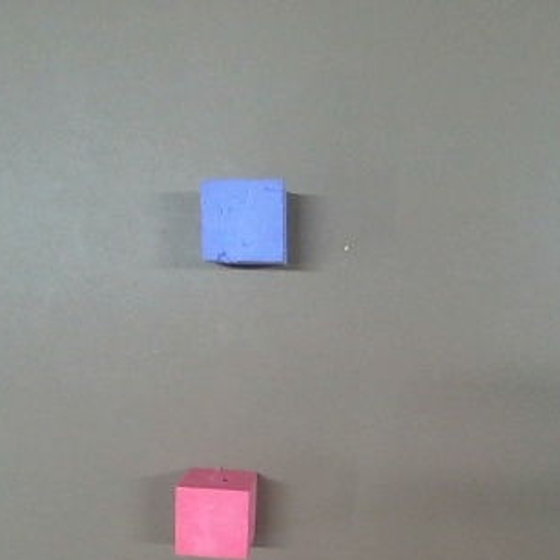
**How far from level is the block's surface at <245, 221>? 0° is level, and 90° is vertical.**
1 deg

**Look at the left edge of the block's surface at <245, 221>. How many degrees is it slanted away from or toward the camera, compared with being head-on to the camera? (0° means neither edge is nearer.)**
5 deg away

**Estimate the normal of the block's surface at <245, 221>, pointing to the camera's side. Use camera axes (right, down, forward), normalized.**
(-0.04, -0.02, -1.00)

